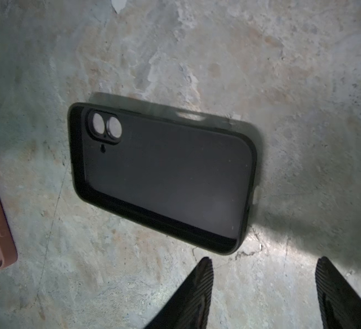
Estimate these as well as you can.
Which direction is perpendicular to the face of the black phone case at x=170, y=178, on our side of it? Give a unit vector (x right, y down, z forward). x=-0.64, y=0.14, z=-0.76
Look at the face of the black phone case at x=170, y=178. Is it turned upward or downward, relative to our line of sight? Down
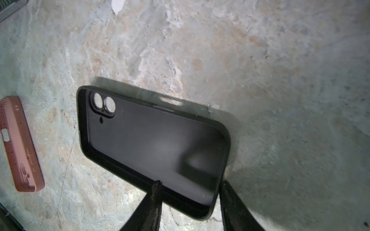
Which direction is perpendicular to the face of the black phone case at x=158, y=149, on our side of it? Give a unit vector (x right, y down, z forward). x=-0.41, y=0.17, z=-0.90
